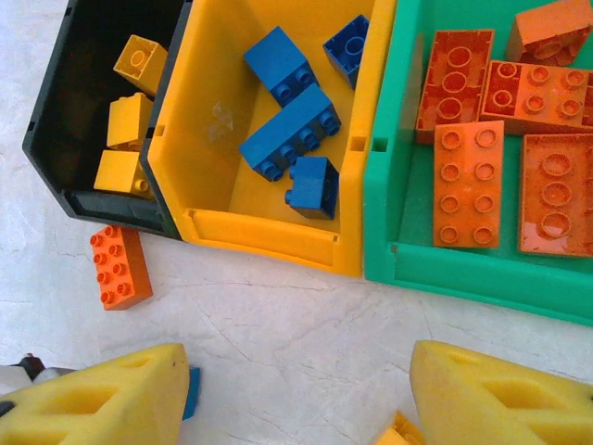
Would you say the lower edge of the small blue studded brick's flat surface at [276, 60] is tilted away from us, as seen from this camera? no
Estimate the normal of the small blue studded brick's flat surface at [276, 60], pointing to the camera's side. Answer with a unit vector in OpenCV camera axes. (-0.33, -0.18, -0.93)
